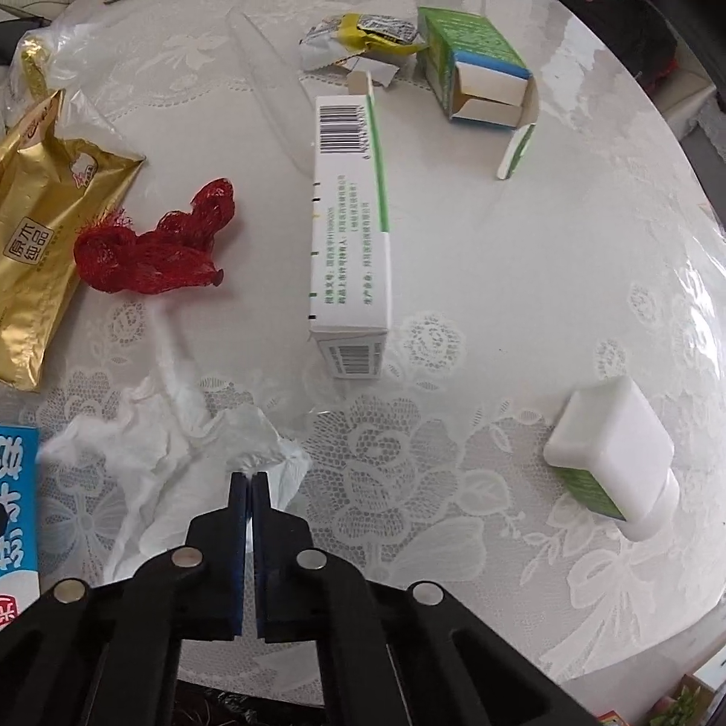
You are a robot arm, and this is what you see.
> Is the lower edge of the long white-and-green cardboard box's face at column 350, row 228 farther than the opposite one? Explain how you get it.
Normal (right, down, forward): [0.03, -0.22, -0.98]
Result: no
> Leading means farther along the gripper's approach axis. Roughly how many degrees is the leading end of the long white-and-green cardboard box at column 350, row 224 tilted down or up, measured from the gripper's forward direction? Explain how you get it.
Ends: upper column 339, row 72; lower column 348, row 379
Axis, lower to upper (right, down, forward): [0.04, -0.98, 0.21]
Fingers: [-0.29, -0.17, 0.94]
Result: up by 69°
